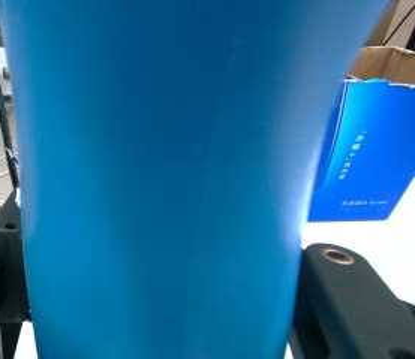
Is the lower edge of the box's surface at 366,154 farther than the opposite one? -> yes
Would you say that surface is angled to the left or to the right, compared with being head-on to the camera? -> right
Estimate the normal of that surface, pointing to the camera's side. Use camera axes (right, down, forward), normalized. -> [0.21, 0.59, -0.78]
